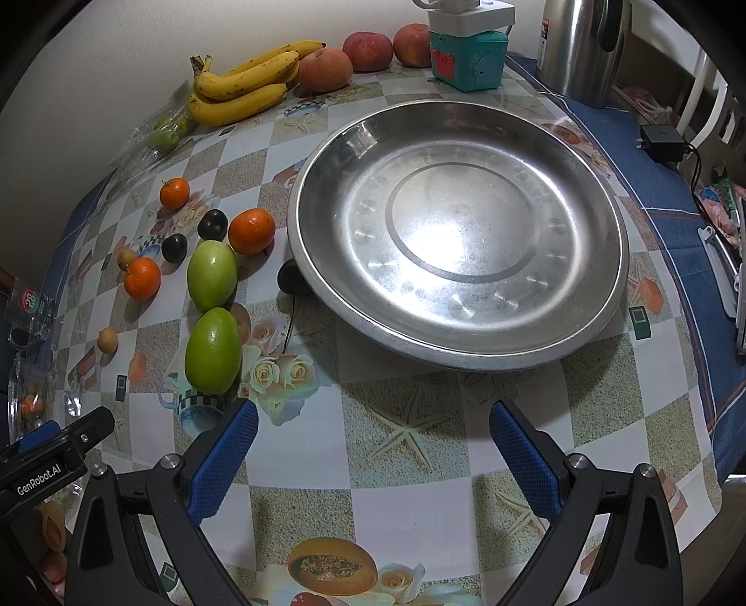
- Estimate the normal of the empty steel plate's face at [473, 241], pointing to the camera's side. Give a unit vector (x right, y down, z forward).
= x=-0.15, y=-0.38, z=-0.91
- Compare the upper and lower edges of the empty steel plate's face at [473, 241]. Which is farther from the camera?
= upper
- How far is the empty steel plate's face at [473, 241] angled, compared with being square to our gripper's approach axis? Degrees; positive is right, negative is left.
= -11
